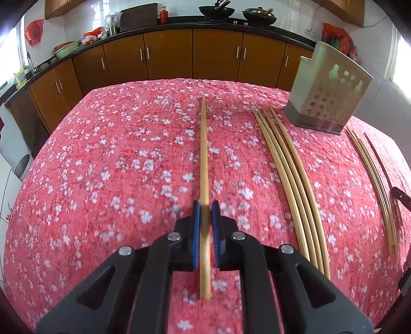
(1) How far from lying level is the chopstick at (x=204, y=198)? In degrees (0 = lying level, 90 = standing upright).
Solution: 1 degree
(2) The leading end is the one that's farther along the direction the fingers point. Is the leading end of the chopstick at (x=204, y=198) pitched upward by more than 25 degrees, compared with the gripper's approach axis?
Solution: yes
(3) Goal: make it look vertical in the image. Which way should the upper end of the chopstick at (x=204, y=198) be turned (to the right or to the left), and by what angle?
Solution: turn it 1 degree right
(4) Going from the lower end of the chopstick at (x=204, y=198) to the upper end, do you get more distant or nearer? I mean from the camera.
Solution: more distant
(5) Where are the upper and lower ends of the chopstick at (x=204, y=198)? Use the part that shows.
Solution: (x=203, y=95) and (x=205, y=299)
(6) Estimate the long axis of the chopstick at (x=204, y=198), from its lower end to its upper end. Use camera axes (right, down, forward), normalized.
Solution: (-0.01, -0.79, 0.62)
